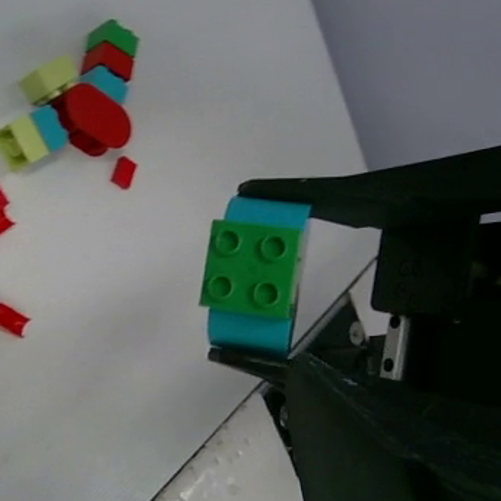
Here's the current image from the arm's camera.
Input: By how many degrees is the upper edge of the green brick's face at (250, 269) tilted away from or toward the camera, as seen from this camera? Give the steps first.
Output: Normal (right, down, forward): x=-0.06, y=-0.10, z=-0.99
Result: Away by 4 deg
